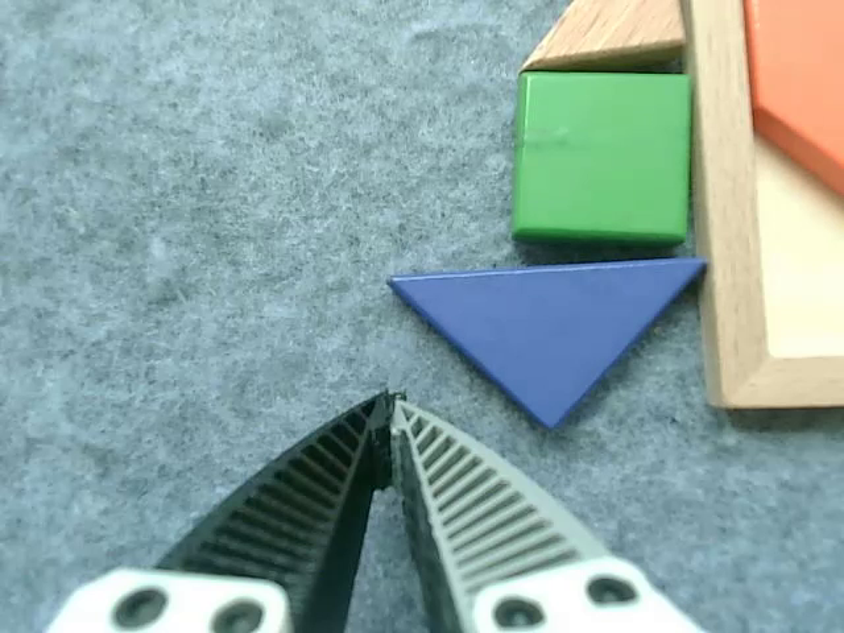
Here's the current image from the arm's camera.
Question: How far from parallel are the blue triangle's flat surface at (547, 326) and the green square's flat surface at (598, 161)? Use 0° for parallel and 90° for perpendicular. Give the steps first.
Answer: Normal (right, down, forward): x=-0.09, y=-0.06, z=-0.99
Other normal: x=-0.08, y=-0.05, z=-1.00
Result: 1°.

